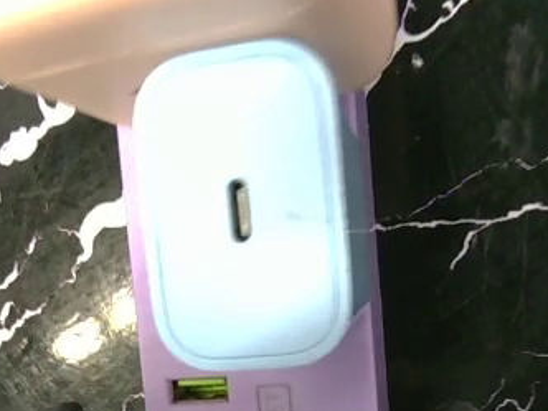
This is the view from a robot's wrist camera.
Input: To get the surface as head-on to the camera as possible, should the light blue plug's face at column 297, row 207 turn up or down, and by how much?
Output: Turn it down by 6°
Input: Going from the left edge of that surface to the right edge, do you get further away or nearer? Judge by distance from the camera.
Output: Nearer
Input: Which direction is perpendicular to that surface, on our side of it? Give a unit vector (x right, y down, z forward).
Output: x=-0.25, y=-0.11, z=-0.96
